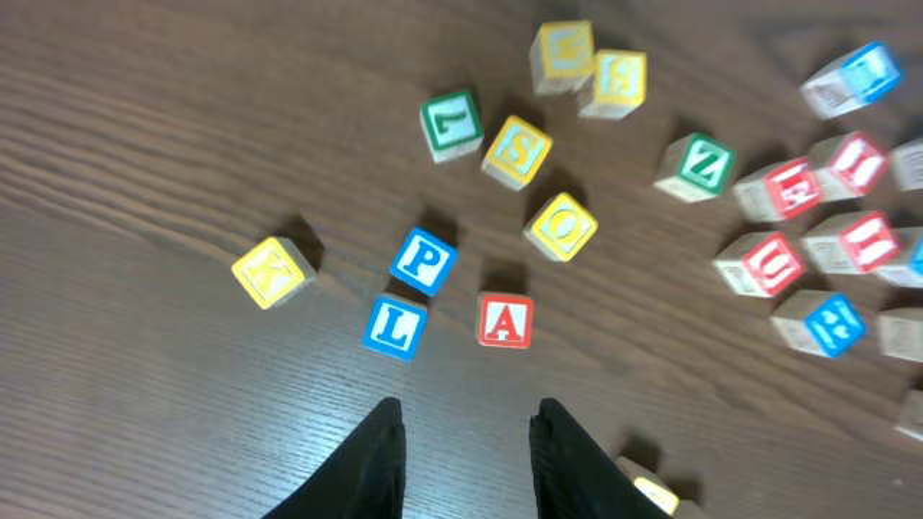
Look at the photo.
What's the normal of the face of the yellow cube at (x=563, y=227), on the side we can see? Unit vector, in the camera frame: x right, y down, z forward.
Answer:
[0.04, 0.03, -1.00]
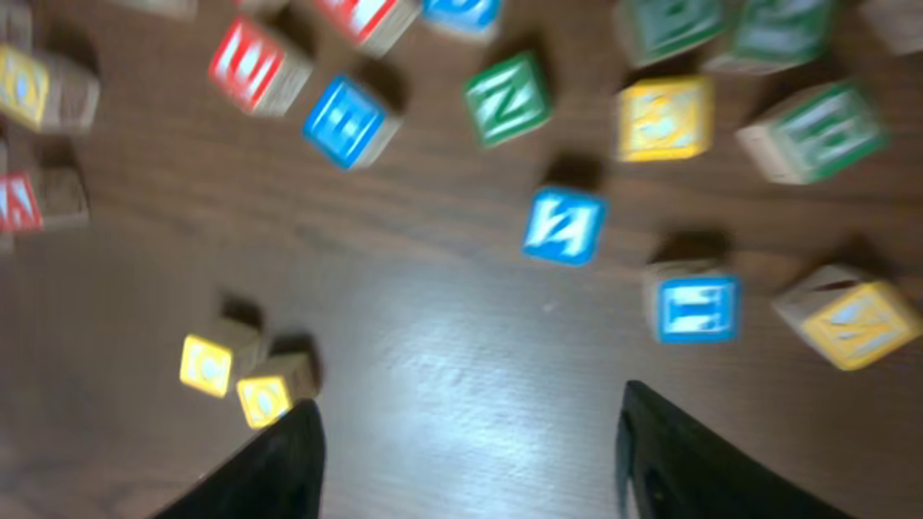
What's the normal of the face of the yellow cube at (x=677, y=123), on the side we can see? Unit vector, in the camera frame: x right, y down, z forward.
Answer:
[-0.19, 0.26, -0.95]
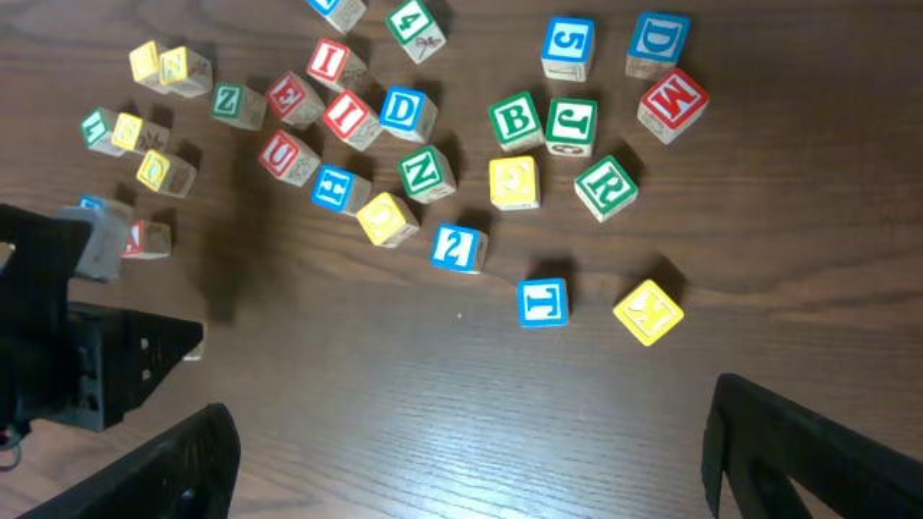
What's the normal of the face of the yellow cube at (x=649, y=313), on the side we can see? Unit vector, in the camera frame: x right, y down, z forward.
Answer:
[-0.29, -0.07, -0.96]
